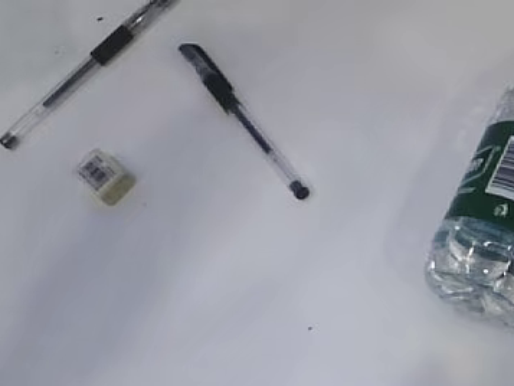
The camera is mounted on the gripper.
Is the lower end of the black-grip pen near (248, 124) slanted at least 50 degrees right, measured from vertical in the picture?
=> No
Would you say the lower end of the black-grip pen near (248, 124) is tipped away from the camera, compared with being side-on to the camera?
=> No
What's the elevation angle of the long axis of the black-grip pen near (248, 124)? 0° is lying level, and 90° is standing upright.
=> 4 degrees
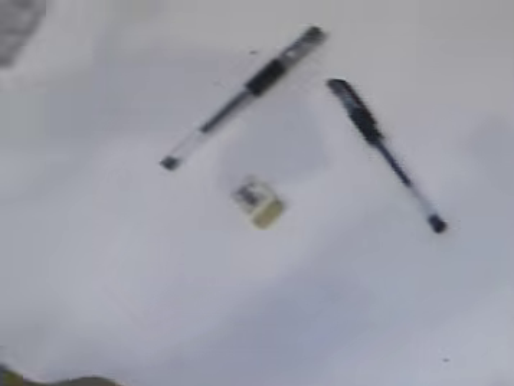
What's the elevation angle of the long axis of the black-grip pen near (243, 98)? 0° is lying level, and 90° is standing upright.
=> 3 degrees
